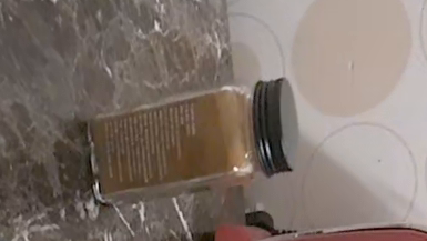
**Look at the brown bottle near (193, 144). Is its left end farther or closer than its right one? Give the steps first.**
Ends: left (92, 163); right (297, 123)
Axis, right to left (right, down, forward): x=-0.95, y=0.15, z=0.27
Result: Farther.

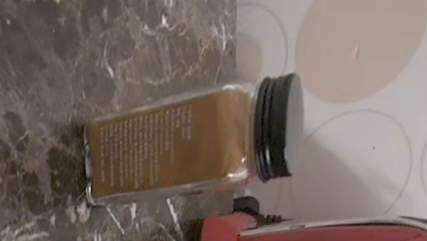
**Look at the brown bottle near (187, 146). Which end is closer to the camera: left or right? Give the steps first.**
Ends: right (302, 125); left (85, 164)
Axis, left to right (right, down, forward): x=0.96, y=-0.09, z=-0.27
Result: The right end.

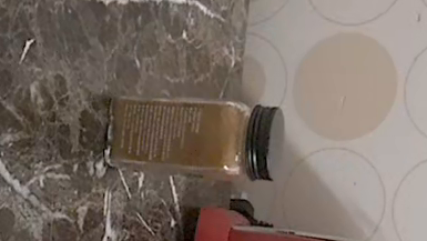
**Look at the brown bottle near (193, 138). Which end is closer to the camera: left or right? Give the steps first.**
Ends: right (280, 145); left (108, 132)
Axis, left to right (right, down, forward): x=0.95, y=0.06, z=-0.30
Result: The right end.

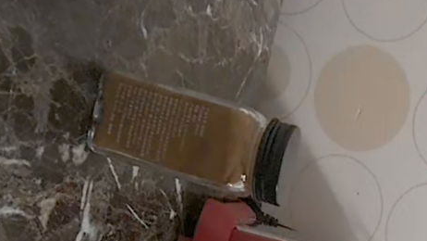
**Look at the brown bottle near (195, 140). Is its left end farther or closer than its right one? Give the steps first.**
Ends: left (96, 106); right (286, 172)
Axis, right to left (right, down, forward): x=-0.91, y=-0.27, z=0.31
Result: Farther.

